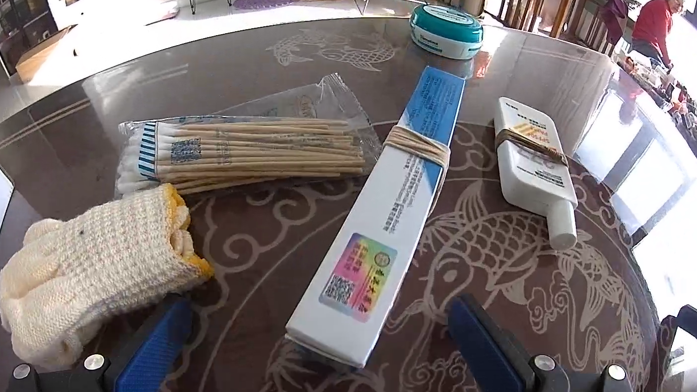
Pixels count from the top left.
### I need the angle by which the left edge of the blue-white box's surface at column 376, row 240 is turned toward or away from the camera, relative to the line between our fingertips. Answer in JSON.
{"direction": "none", "degrees": 0}

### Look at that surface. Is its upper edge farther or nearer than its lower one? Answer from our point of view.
farther

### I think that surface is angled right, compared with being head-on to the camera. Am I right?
yes

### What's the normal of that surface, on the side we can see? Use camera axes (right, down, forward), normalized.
[0.09, -0.57, -0.82]

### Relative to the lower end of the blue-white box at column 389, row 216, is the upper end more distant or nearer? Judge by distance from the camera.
more distant

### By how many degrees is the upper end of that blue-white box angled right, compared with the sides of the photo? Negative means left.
23

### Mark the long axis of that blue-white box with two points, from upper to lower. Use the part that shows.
column 445, row 71 and column 321, row 356

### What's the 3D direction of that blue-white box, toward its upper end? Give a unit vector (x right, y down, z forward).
[0.40, -0.73, 0.55]

